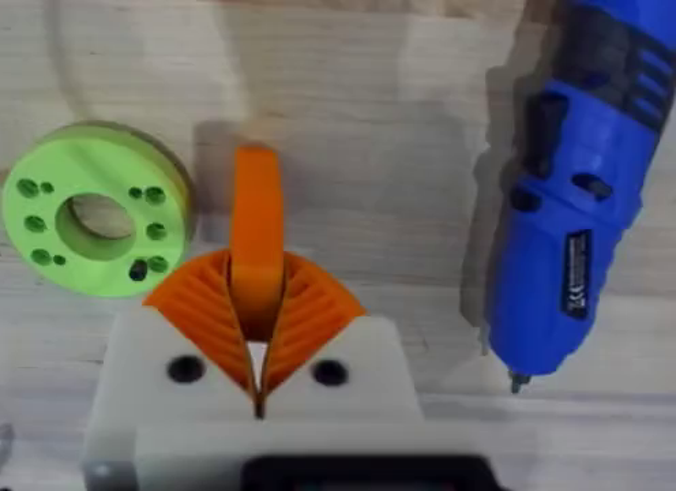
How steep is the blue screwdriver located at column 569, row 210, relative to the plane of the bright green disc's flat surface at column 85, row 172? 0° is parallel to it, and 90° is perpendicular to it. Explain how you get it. Ends: upper column 636, row 0; lower column 511, row 391
Axis, lower to upper (right, down, forward): [0.05, -0.86, -0.51]
Other normal: [0.14, 0.55, -0.83]
Result: 2°
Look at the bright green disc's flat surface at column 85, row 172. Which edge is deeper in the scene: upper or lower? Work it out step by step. Normal (right, down, forward): [0.14, 0.55, -0.83]
Result: the lower edge
